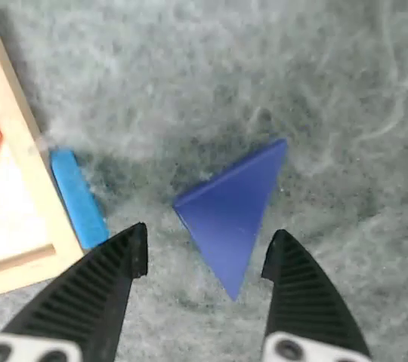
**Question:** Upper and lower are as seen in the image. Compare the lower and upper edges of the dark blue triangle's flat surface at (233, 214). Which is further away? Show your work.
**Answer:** Normal (right, down, forward): (0.04, 0.23, -0.97)
Result: the lower edge

